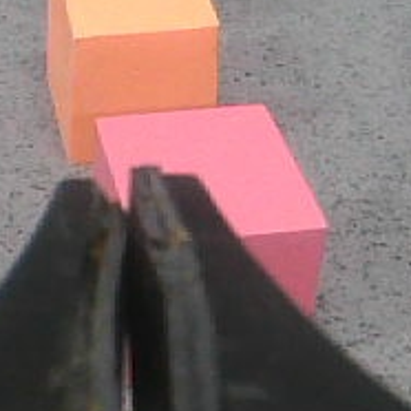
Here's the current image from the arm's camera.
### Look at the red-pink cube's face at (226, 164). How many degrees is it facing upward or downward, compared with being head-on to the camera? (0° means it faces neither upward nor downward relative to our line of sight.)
50° up

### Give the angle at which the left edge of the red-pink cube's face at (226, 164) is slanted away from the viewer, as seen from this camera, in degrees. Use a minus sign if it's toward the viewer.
-9

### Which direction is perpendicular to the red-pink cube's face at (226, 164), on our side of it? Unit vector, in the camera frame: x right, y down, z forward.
[0.10, -0.73, -0.67]

